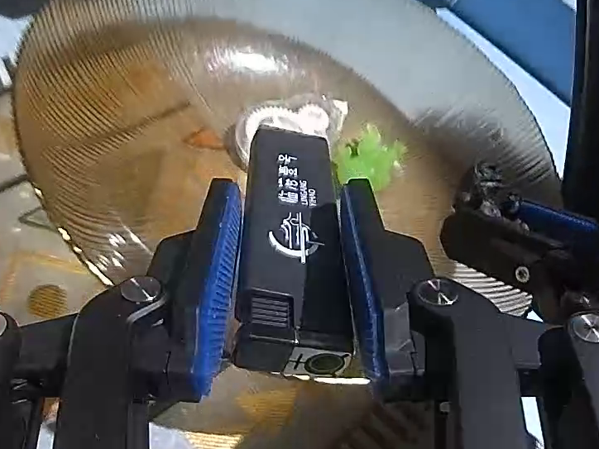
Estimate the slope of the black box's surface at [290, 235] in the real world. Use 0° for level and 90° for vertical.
19°
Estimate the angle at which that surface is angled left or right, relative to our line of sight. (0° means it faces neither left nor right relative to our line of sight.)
12° right
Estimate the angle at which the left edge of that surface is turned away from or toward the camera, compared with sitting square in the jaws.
7° toward the camera
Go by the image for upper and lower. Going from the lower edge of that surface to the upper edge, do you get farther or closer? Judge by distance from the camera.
Farther
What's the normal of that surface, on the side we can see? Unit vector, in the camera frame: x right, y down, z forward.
(0.15, -0.73, -0.66)
